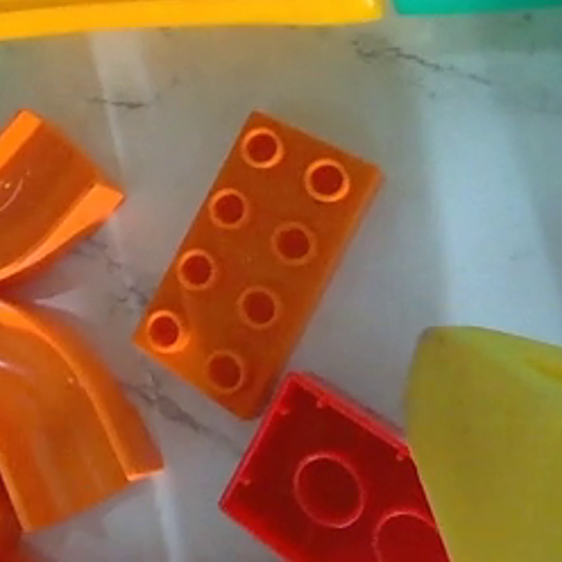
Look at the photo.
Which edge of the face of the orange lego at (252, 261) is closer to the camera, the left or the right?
the right edge
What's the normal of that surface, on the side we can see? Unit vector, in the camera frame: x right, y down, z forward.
(-0.24, -0.06, -0.97)
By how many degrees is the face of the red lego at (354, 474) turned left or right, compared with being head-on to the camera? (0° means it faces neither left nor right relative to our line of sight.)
14 degrees left
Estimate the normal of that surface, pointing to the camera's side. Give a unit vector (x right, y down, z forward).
(-0.30, -0.11, -0.95)
